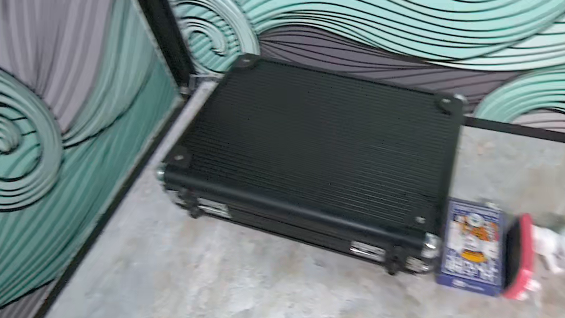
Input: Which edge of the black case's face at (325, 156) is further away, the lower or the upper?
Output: upper
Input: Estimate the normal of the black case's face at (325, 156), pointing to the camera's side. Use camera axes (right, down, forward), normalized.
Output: (-0.17, -0.65, -0.74)
